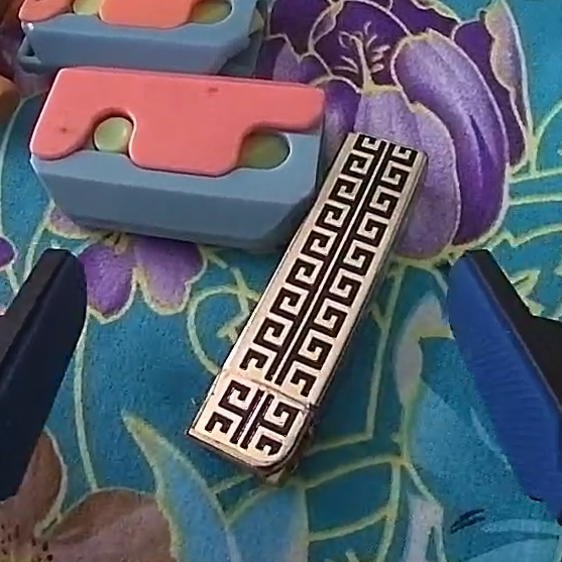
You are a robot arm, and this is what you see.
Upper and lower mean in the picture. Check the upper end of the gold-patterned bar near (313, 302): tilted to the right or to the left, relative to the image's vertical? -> right
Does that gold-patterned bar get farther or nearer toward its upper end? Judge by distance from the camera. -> farther
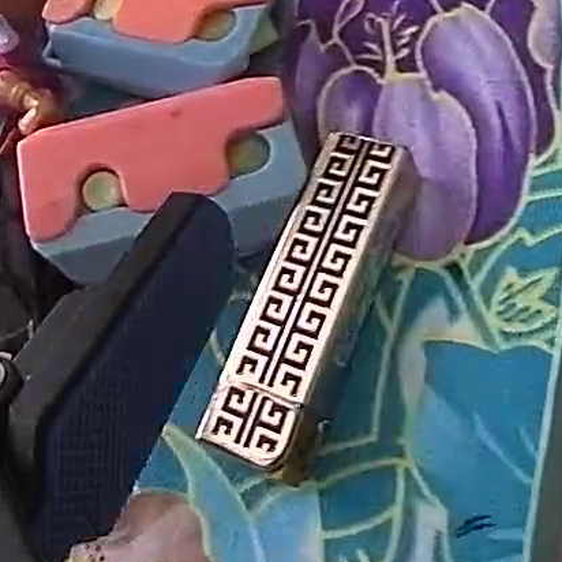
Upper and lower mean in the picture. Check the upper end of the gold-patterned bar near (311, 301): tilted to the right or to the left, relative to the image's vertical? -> right
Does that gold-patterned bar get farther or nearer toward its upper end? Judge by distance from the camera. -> farther
